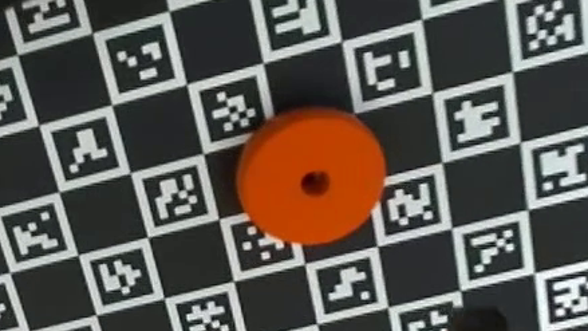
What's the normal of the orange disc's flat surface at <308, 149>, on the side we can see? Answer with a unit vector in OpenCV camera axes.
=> [0.17, 0.37, -0.91]
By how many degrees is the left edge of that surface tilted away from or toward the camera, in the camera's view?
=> Toward by 12 deg.
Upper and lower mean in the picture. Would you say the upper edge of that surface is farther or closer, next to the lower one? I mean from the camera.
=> Closer.
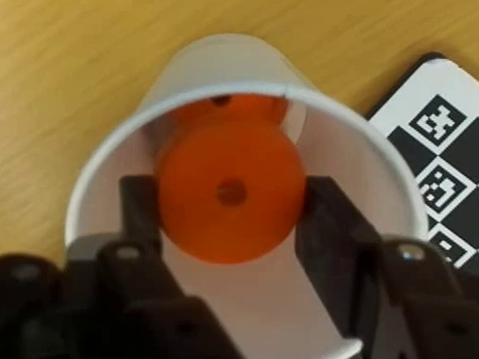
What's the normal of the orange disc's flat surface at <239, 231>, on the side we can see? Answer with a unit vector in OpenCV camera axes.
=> [0.15, 0.32, -0.94]
